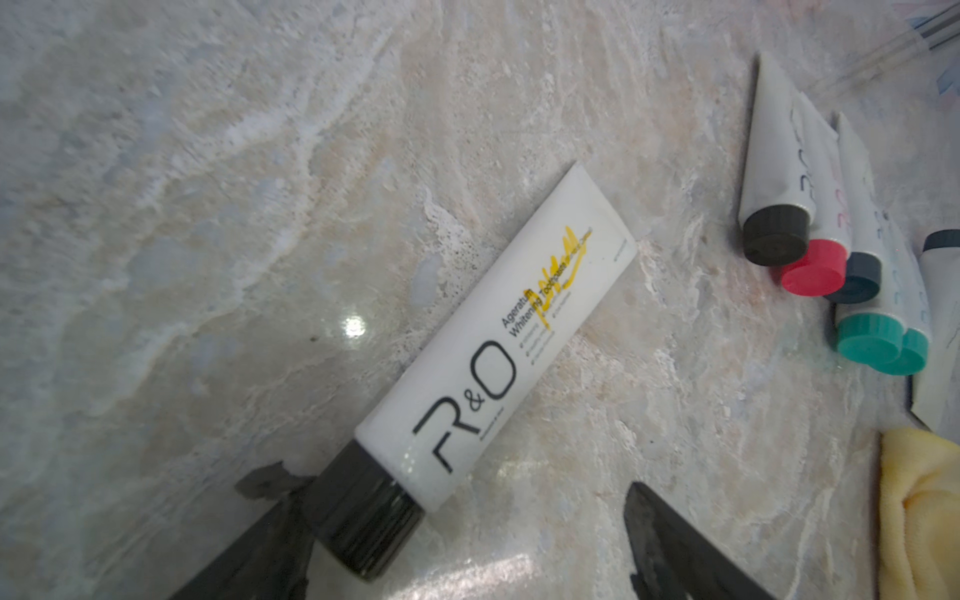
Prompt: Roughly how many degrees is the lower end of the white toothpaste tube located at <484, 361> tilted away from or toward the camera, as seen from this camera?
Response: Toward the camera by 25°.

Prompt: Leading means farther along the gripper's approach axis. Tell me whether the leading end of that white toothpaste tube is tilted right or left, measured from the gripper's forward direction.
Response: Right.

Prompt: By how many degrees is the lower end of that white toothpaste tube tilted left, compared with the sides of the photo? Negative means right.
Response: 37

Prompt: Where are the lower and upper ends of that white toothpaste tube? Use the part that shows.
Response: <334, 556> and <614, 191>

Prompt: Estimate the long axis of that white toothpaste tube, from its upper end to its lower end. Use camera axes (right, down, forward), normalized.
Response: [-0.61, 0.67, -0.41]

